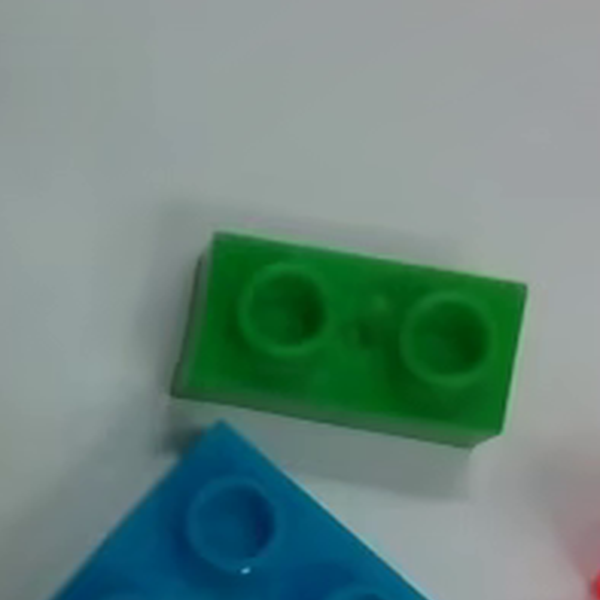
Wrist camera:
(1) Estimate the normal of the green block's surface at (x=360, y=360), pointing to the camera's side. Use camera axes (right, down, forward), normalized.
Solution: [0.16, -0.18, -0.97]
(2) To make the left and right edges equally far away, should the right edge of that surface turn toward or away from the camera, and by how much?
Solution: Turn it 11° toward the camera.
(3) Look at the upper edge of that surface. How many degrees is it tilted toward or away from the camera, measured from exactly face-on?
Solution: 9° away.
